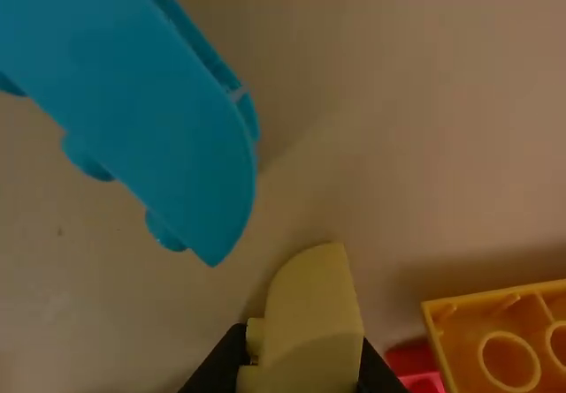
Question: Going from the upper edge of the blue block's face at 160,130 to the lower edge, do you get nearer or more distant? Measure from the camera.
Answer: more distant

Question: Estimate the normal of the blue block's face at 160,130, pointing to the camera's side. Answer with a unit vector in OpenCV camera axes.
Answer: (0.05, 0.36, -0.93)

